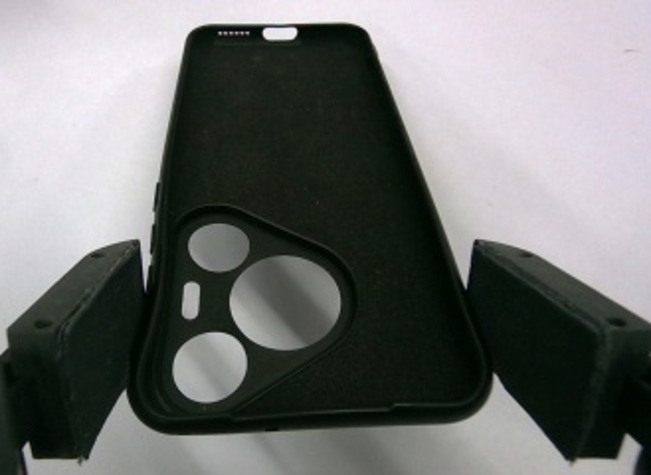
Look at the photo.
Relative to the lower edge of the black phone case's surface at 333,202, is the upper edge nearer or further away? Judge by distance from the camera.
further away
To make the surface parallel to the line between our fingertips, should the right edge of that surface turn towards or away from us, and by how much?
turn it away from us by 2 deg
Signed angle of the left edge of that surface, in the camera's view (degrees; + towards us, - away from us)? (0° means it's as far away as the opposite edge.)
7
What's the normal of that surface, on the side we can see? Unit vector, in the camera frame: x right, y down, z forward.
x=0.09, y=-0.59, z=-0.80
